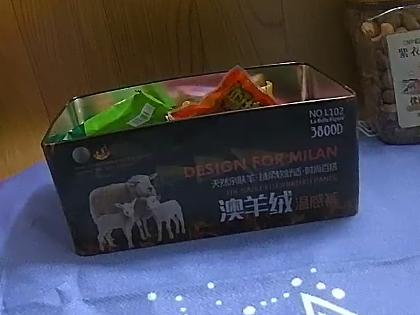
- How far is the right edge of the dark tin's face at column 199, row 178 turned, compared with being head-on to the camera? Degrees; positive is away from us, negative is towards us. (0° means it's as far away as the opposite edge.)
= 6
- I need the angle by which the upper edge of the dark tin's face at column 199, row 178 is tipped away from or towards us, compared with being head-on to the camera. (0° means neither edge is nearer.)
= towards by 24°
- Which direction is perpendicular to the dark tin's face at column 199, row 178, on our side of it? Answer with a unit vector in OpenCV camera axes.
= [0.11, 0.36, -0.92]
